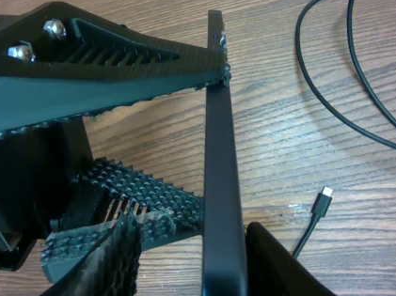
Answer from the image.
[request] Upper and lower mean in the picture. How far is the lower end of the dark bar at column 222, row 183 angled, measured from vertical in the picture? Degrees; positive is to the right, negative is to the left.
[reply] 3
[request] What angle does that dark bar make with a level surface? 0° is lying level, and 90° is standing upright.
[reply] 28°
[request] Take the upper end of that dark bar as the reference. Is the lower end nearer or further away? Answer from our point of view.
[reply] Nearer
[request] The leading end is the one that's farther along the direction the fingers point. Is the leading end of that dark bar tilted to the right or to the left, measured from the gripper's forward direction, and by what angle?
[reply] 0°
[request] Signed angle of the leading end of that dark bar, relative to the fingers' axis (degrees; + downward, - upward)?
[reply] -22
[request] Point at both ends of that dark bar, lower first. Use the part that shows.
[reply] column 227, row 294 and column 217, row 84
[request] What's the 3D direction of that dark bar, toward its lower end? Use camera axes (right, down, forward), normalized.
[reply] (-0.01, 0.78, -0.63)
